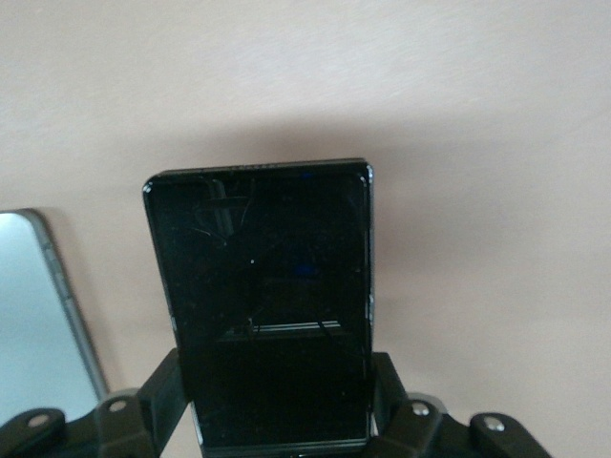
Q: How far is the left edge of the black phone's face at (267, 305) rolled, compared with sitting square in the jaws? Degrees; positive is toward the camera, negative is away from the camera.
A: -1
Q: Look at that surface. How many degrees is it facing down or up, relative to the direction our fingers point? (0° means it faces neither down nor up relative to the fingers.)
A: down by 12 deg
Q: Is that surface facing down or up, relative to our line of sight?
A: down
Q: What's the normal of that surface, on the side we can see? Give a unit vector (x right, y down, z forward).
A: x=-0.02, y=0.32, z=-0.95
